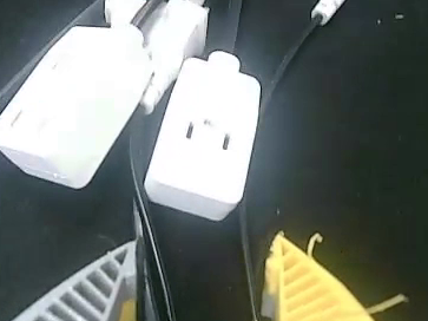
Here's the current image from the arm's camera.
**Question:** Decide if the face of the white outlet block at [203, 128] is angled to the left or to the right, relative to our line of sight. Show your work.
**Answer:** Normal (right, down, forward): (0.22, -0.40, -0.89)
Result: To the right.

